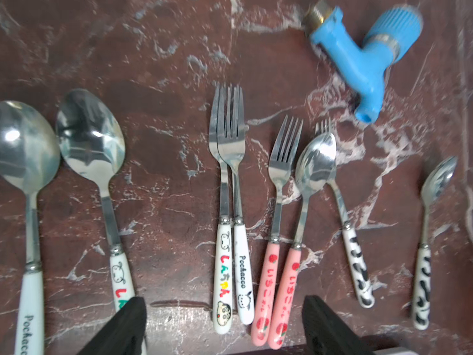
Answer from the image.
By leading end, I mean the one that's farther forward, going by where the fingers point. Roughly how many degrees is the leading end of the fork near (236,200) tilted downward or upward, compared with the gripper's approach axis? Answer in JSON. {"direction": "up", "degrees": 65}
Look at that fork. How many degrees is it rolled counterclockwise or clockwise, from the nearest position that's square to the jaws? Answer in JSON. {"direction": "CCW", "degrees": 5}
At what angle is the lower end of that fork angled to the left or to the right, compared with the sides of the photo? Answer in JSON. {"direction": "right", "degrees": 5}
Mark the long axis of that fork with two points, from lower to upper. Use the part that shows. (246,324) and (227,85)
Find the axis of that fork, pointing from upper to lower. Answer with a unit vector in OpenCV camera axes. [0.09, 1.00, 0.02]
